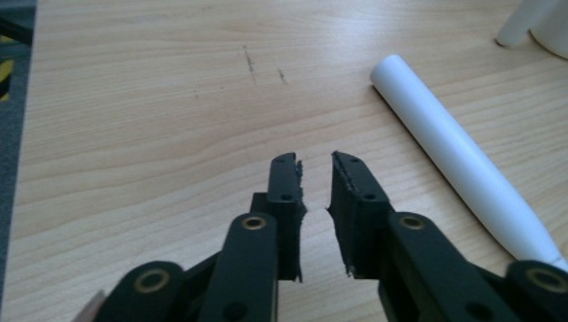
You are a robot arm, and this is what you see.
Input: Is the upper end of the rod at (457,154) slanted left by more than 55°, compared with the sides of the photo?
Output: No
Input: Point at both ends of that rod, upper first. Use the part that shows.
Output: (380,61) and (558,274)
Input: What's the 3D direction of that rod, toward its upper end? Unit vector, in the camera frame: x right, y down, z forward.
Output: (-0.44, -0.81, 0.38)
